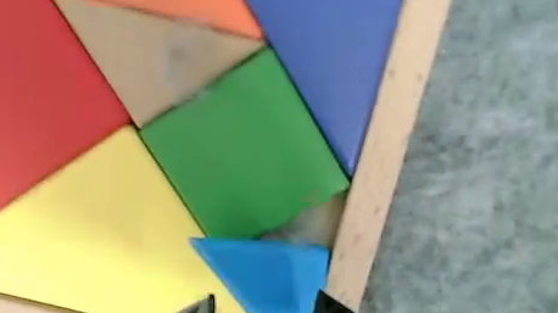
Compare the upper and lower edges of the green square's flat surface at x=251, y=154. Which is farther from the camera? the lower edge
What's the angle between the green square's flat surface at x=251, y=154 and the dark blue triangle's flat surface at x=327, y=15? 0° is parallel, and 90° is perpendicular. 1°
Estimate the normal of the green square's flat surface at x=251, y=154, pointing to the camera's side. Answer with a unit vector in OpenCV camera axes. [0.00, 0.24, -0.97]
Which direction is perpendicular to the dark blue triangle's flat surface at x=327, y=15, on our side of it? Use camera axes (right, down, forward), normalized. [0.01, 0.25, -0.97]
